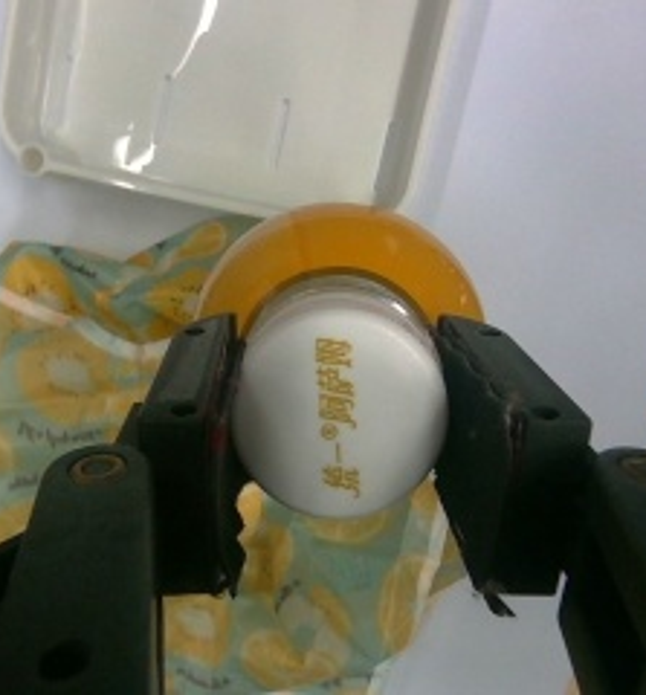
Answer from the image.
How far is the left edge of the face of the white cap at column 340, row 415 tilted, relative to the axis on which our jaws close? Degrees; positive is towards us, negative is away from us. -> -4
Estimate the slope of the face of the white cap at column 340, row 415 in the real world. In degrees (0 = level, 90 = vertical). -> 2°
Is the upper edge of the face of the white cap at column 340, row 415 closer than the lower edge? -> yes
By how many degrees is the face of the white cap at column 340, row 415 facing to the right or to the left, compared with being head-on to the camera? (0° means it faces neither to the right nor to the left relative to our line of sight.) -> to the right by 1°
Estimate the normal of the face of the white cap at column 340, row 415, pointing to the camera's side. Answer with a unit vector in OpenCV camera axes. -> x=-0.01, y=0.19, z=-0.98
